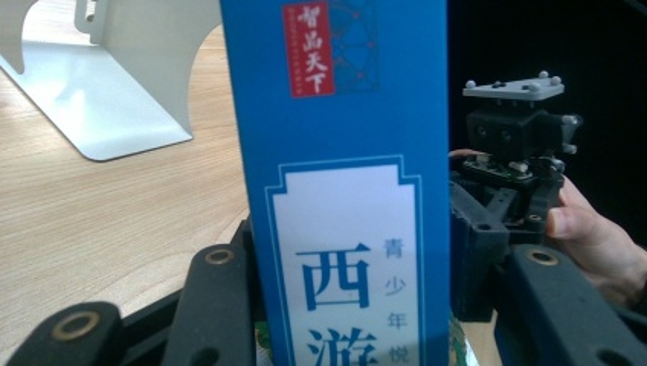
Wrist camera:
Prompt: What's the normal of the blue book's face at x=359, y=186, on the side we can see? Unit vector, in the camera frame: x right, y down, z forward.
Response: [-0.06, 0.29, -0.96]

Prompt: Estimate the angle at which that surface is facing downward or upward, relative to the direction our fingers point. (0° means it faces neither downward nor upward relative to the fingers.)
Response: 1° upward

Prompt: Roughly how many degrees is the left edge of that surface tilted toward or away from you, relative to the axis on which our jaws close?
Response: 3° away from me

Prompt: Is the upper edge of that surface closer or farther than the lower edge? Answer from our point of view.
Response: Closer

